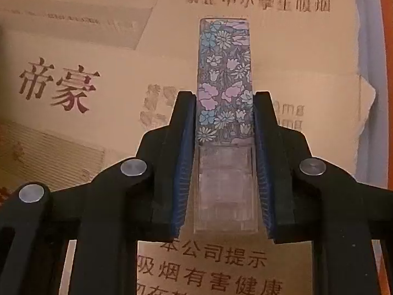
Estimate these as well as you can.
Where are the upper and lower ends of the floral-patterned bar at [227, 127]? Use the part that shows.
[225, 17] and [228, 235]
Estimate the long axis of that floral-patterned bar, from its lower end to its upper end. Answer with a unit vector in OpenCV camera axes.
x=0.02, y=-0.97, z=0.23
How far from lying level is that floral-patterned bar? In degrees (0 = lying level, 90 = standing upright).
1°.
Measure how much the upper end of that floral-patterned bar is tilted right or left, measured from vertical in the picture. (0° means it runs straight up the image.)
Left by 1°.
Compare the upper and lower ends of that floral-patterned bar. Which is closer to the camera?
The lower end.
